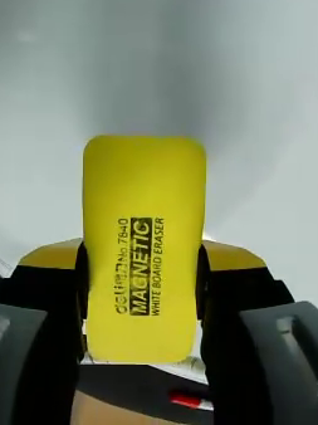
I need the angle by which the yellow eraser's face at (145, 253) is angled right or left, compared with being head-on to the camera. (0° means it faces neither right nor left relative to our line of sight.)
right by 3 degrees
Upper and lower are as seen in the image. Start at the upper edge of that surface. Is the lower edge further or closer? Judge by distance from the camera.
further
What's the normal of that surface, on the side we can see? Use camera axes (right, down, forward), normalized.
[0.10, 0.16, -0.98]
